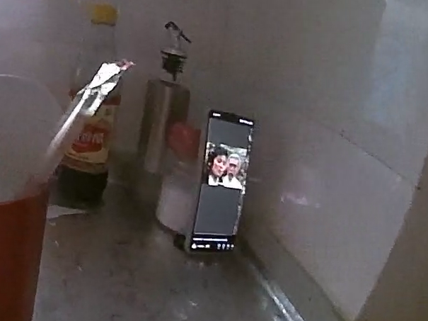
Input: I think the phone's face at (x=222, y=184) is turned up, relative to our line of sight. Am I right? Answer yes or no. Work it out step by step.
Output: Normal (right, down, forward): x=0.60, y=0.19, z=-0.78
Result: no
